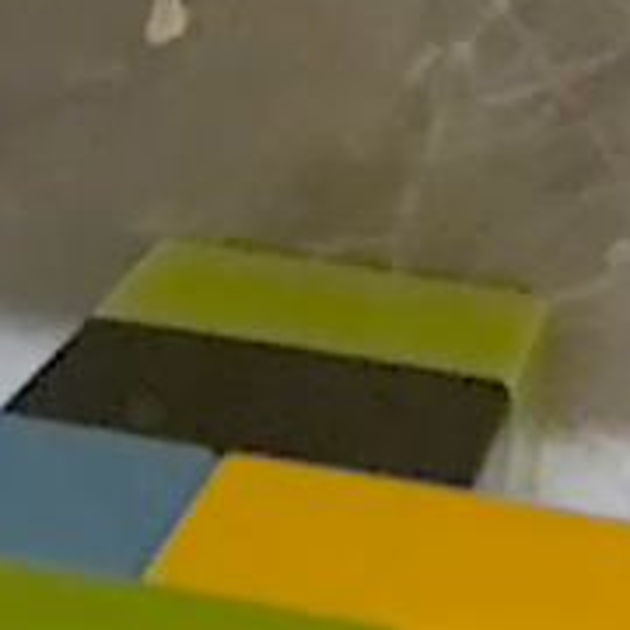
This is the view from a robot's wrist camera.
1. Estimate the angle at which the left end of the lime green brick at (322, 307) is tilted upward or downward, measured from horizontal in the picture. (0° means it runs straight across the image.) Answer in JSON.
{"direction": "up", "degrees": 9}
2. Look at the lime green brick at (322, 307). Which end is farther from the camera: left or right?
The left end
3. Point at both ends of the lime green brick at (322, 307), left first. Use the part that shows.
(104, 271) and (542, 342)
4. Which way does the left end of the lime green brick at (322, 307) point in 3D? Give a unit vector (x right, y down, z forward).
(-0.97, -0.15, 0.21)
